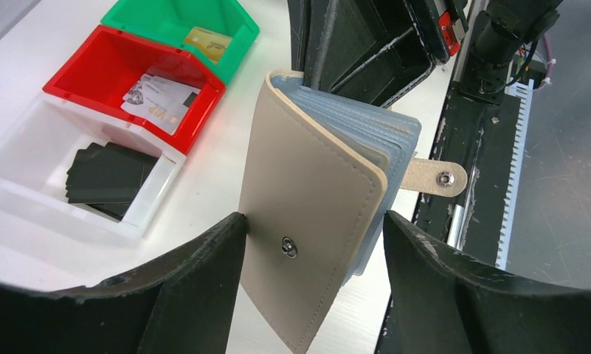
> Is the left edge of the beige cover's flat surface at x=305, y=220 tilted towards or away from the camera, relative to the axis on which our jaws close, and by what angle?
away by 37 deg
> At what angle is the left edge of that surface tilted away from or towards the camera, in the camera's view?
away by 42 deg
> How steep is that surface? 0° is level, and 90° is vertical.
53 deg
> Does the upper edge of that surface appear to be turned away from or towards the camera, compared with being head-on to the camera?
towards
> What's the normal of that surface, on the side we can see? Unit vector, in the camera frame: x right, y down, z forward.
[-0.65, 0.22, -0.72]
